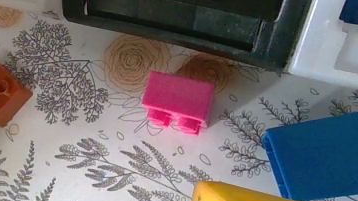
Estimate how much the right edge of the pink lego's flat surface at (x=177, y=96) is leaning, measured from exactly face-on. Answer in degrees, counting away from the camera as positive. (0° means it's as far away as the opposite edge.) -6
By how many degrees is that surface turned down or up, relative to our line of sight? 13 degrees up.
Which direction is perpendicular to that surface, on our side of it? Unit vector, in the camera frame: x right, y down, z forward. x=-0.10, y=-0.21, z=-0.97
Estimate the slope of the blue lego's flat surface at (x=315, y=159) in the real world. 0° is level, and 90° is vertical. 0 degrees.
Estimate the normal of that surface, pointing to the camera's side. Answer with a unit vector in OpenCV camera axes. x=-0.11, y=-0.20, z=-0.98
